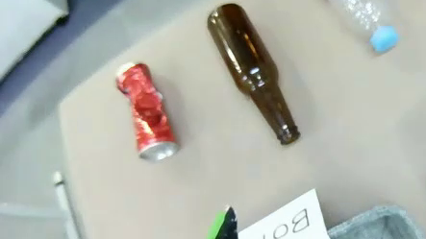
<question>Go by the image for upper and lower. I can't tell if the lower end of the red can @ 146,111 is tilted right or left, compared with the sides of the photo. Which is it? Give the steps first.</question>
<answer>Ends: lower 163,158; upper 131,62
Result: Right</answer>
